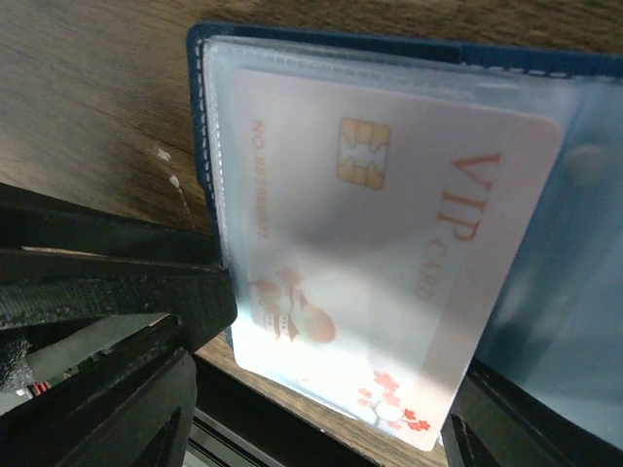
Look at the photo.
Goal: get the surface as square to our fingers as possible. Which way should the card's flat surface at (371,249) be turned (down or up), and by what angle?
Turn it 5° up.

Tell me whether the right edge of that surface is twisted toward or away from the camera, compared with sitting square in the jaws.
Toward the camera.

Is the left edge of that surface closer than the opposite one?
No.

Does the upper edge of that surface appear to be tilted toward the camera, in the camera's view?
Yes.

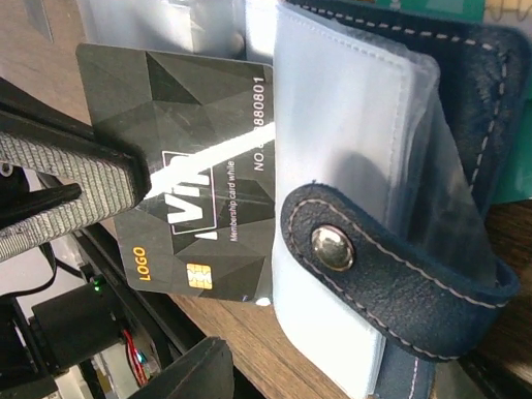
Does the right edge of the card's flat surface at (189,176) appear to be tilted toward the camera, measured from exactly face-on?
Yes.

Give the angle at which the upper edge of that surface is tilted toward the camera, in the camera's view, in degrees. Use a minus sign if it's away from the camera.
29

